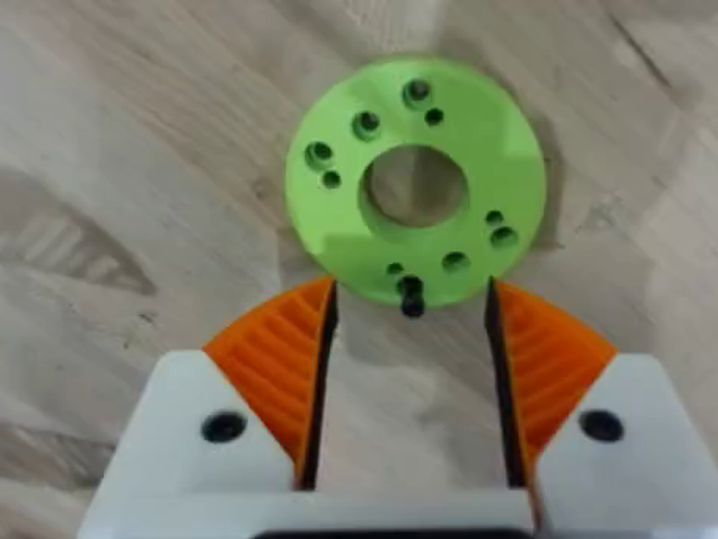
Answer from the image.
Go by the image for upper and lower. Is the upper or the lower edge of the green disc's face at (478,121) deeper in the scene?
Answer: Lower
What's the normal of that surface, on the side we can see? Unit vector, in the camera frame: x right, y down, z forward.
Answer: [-0.14, 0.49, -0.86]
